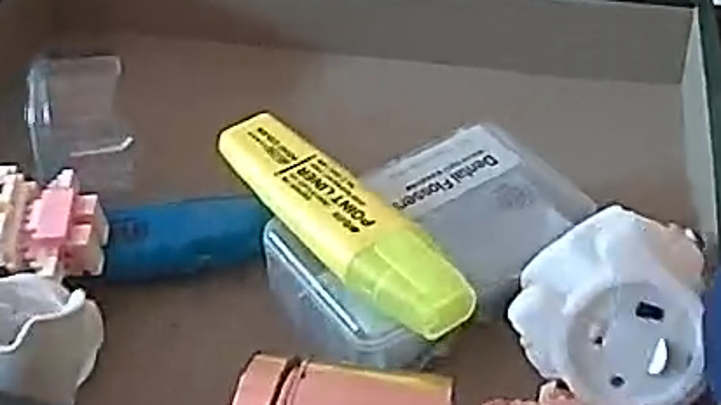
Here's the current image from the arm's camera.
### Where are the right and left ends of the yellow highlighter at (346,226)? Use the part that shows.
(462,328) and (232,122)

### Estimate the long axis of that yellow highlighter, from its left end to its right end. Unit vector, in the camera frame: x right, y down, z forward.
(0.58, 0.51, -0.63)

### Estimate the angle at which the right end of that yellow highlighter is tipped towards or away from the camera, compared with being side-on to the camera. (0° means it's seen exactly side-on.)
Towards by 40°

